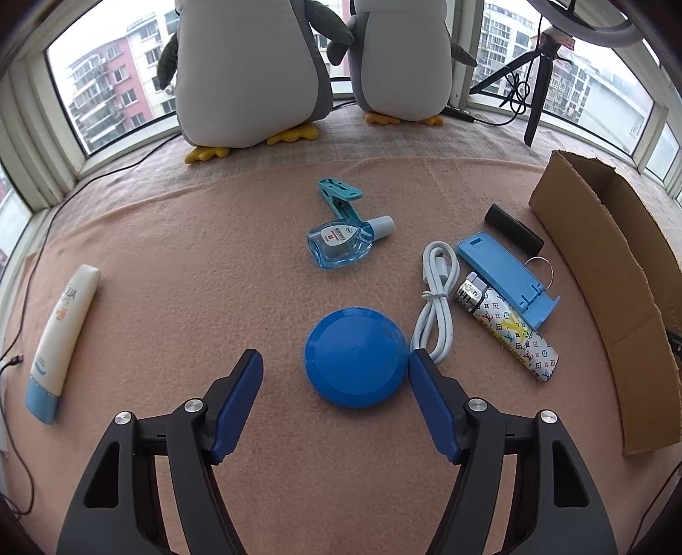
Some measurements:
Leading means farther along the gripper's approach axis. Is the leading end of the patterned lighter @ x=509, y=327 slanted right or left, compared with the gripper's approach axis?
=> Left
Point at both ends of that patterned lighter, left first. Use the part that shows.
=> x=461, y=283 and x=553, y=373
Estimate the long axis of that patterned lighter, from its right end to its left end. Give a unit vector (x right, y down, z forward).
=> (-0.65, -0.62, 0.43)
